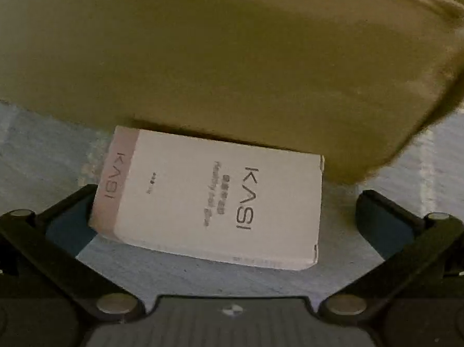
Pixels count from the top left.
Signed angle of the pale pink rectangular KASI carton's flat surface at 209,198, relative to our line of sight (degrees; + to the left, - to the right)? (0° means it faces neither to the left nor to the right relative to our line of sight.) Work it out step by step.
Normal (right, down, forward): (0.00, -0.30, -0.95)
Result: 3
